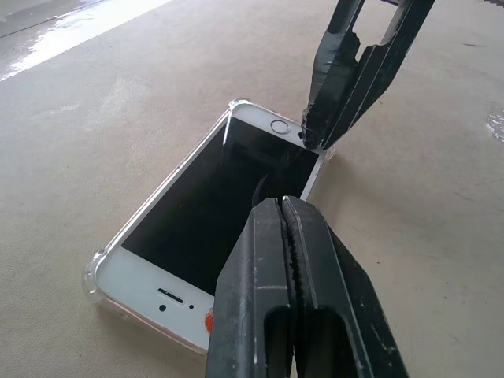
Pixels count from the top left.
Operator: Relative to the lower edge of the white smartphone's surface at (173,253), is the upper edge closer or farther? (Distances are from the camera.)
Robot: Farther.
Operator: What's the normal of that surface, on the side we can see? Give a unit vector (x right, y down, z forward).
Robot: x=0.15, y=-0.58, z=-0.80
